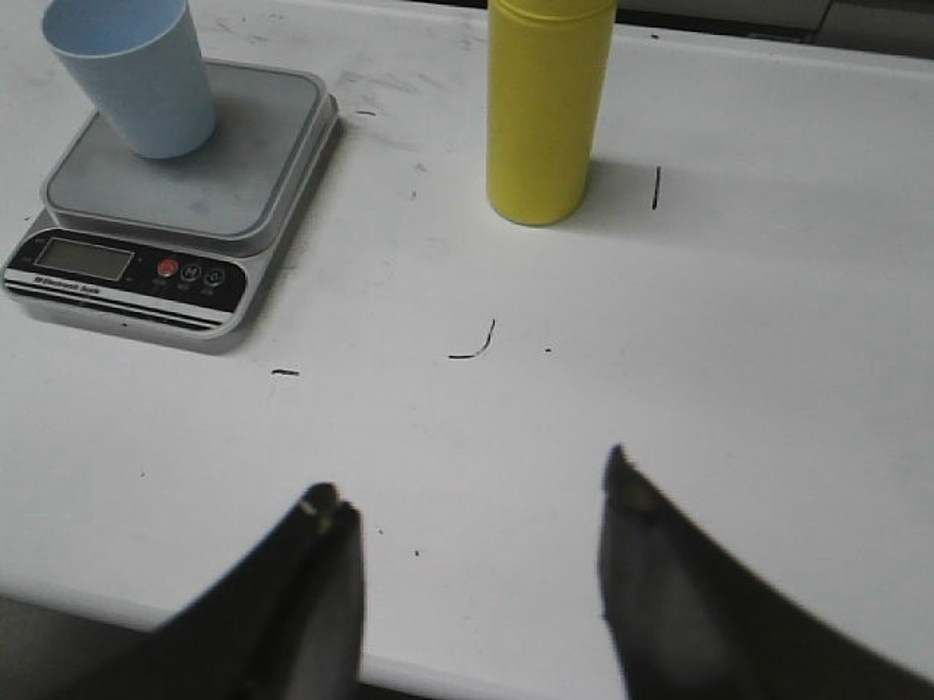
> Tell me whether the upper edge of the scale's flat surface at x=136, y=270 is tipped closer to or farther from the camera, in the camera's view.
Farther
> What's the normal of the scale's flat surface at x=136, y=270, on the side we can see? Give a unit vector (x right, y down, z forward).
x=-0.04, y=-0.41, z=-0.91
